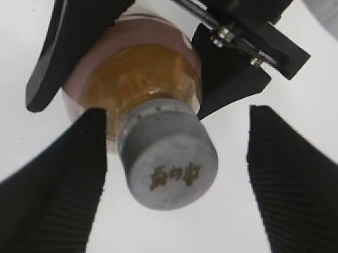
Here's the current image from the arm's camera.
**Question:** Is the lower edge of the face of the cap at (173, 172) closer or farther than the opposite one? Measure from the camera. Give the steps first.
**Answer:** Normal (right, down, forward): [0.27, 0.51, -0.82]
Result: farther

